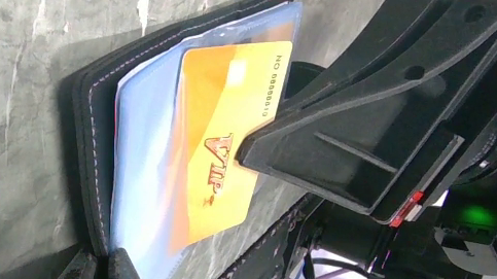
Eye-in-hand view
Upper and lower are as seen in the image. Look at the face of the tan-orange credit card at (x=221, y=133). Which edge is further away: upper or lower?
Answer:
the lower edge
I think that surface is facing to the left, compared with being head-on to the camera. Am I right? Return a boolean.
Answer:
false
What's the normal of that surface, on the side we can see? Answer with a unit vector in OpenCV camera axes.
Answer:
(0.73, 0.37, -0.57)
